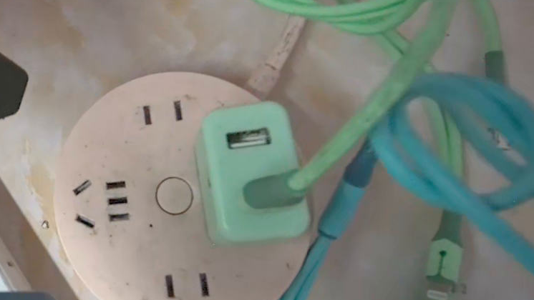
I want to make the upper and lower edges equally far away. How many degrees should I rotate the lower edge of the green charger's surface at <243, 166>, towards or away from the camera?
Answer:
turn it 11° away from the camera
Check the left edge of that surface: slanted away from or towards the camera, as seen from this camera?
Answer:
towards
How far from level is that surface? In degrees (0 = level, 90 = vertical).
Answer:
0°
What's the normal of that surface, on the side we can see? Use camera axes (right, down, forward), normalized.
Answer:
[0.20, -0.22, -0.95]
